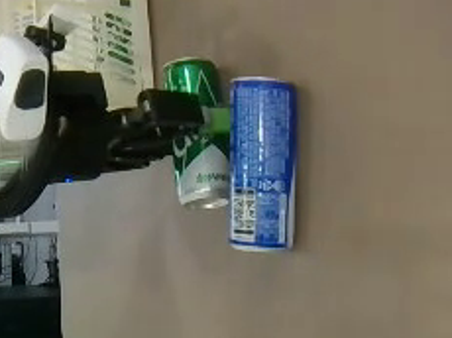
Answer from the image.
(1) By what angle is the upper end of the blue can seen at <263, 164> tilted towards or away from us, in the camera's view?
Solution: 2° away.
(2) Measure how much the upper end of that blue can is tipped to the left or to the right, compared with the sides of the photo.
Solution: 1° left.
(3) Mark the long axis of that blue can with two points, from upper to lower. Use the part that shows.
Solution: <260, 77> and <262, 251>
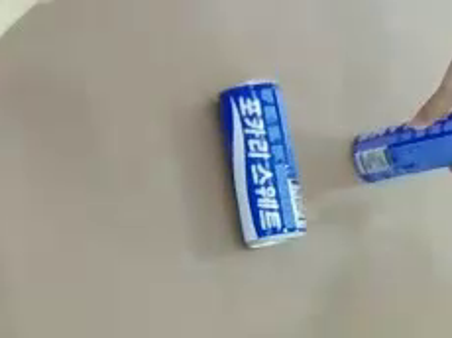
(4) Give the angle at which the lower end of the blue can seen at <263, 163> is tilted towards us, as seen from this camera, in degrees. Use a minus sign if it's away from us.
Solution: 11
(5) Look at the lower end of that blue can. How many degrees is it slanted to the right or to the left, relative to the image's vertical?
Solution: 9° right.
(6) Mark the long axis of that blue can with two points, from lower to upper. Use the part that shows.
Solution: <277, 243> and <250, 82>
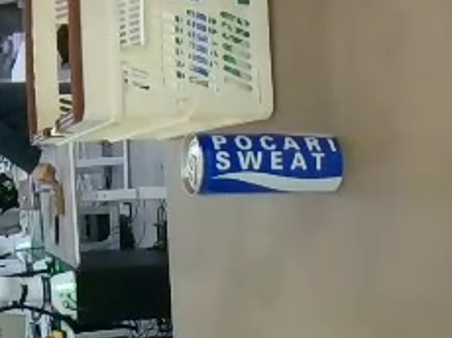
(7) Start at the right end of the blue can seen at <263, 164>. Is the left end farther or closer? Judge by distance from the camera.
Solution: Closer.
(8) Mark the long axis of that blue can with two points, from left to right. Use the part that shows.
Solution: <183, 163> and <343, 167>
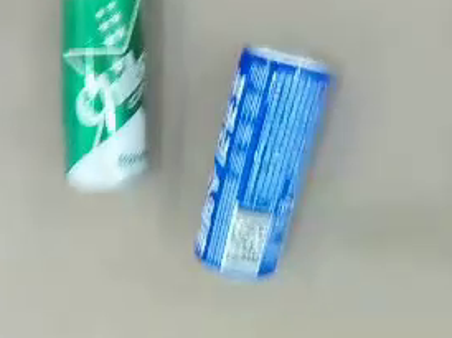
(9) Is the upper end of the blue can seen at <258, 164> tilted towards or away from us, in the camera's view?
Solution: Towards.
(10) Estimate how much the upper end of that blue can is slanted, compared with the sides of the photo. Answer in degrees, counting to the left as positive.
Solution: -14
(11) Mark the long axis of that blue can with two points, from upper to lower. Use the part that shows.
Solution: <287, 53> and <231, 274>
